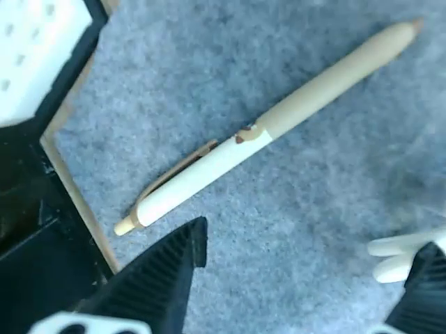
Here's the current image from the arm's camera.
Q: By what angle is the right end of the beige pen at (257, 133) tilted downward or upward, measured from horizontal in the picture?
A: up by 34°
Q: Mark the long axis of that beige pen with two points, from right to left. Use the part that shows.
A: (423, 22) and (113, 230)
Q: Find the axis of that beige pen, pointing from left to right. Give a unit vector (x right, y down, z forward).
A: [0.82, -0.55, -0.17]
